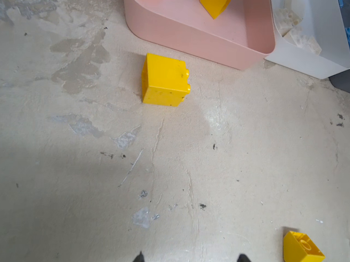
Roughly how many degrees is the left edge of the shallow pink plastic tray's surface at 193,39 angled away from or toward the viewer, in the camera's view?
4 degrees away
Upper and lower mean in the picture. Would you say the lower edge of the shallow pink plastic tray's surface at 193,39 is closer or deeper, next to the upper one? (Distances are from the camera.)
Deeper
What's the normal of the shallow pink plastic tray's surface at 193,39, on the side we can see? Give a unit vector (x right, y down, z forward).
[-0.05, 0.98, -0.20]
